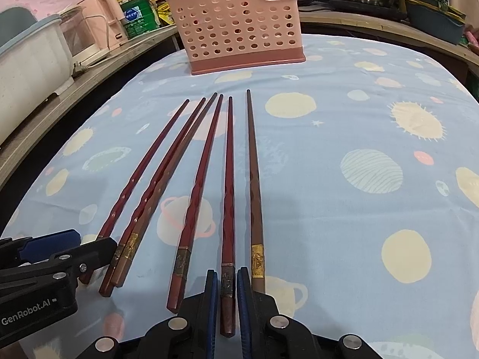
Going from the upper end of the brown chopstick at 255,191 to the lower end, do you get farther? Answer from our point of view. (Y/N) N
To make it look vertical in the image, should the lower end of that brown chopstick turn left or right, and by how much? turn it 3 degrees left
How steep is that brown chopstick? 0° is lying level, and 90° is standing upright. 1 degree
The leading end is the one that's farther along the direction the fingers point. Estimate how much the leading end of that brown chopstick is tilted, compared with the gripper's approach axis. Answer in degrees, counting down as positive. -40
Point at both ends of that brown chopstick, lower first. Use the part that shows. 258,292 and 247,89
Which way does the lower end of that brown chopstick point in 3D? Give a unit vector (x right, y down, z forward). [0.00, 0.71, -0.70]
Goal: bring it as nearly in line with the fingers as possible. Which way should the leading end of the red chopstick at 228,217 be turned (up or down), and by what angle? turn it 40 degrees down
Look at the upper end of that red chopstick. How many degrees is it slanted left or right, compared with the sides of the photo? 1 degree right
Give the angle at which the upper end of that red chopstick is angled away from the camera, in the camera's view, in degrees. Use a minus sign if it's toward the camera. 48
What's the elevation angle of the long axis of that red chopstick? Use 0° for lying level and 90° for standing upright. 1 degree
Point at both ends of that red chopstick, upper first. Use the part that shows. 230,96 and 226,337
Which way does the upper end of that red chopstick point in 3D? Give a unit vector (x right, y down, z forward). [-0.02, -0.71, 0.70]
